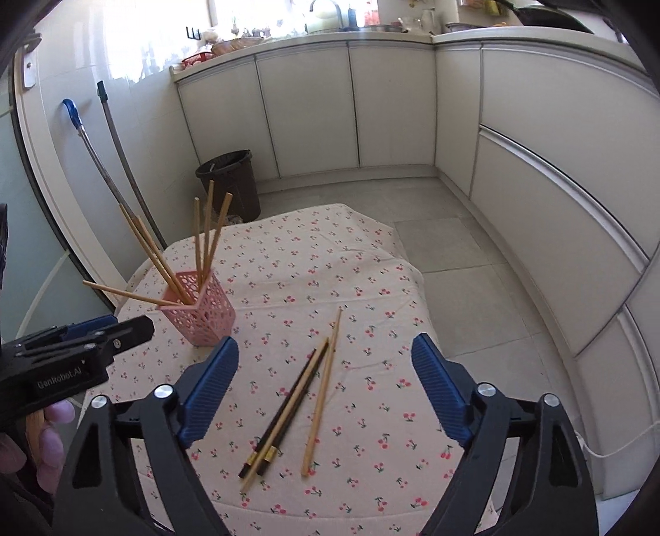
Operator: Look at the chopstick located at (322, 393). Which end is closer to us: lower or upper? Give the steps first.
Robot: Ends: upper (340, 307); lower (303, 476)
Axis, lower to upper (right, down, forward): [0.18, -0.69, 0.70]
Result: Lower
